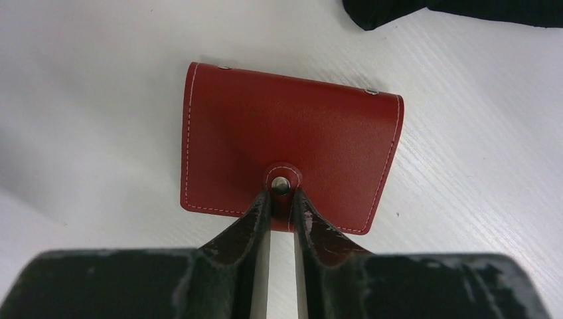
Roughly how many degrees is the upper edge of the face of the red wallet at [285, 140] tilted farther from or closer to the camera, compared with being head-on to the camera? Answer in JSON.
{"direction": "closer", "degrees": 11}
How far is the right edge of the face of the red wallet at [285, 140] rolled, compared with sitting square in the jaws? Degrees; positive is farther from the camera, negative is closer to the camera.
2
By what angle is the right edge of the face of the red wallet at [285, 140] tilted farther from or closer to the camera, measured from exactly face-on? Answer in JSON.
{"direction": "farther", "degrees": 2}
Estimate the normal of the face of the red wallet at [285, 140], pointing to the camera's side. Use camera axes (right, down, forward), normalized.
x=0.02, y=0.26, z=-0.96
